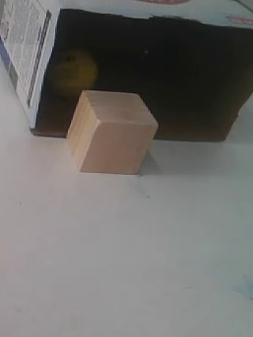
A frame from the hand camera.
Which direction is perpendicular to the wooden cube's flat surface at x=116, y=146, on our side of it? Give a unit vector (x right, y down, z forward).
(0.31, 0.67, -0.68)
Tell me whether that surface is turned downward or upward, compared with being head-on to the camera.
Down.
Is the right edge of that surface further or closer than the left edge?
Further.
